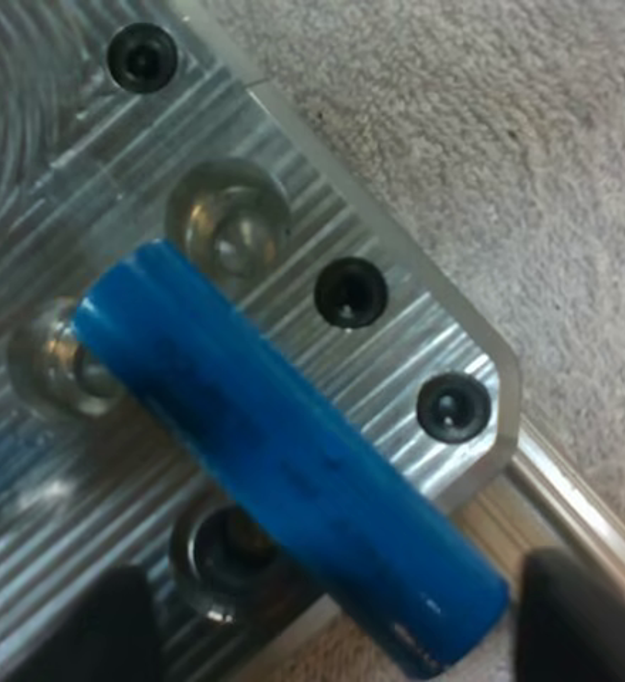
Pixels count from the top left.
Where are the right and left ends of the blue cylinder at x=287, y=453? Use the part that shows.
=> x=479, y=641 and x=104, y=276
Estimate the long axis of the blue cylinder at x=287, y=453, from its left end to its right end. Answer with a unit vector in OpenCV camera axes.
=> [0.72, 0.69, -0.06]
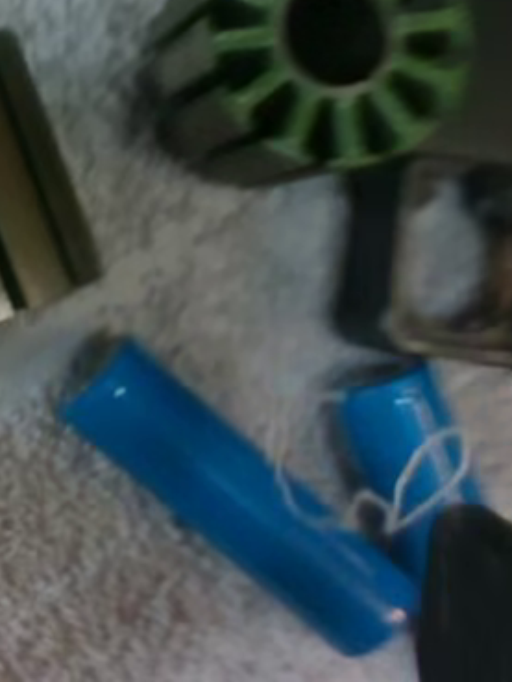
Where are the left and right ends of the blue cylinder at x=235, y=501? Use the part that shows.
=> x=94, y=371 and x=390, y=643
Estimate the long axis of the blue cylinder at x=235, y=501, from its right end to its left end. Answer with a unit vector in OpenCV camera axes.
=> [-0.69, -0.66, -0.28]
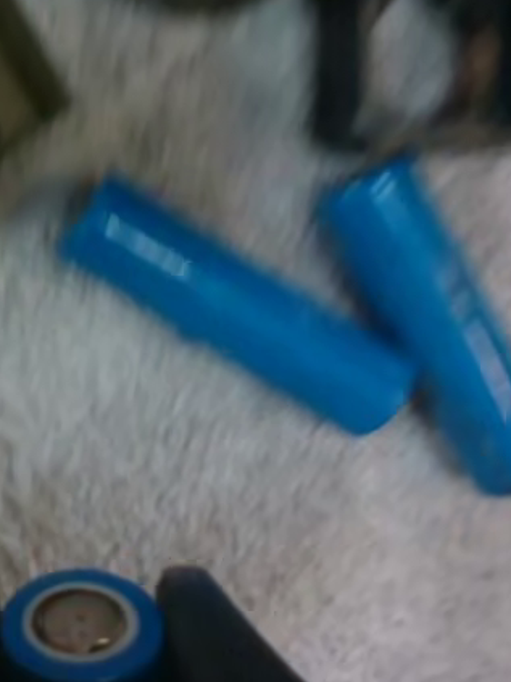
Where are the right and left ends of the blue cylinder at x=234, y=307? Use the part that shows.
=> x=401, y=409 and x=78, y=211
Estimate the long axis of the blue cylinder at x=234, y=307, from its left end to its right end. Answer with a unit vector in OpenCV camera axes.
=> [0.80, 0.50, 0.32]
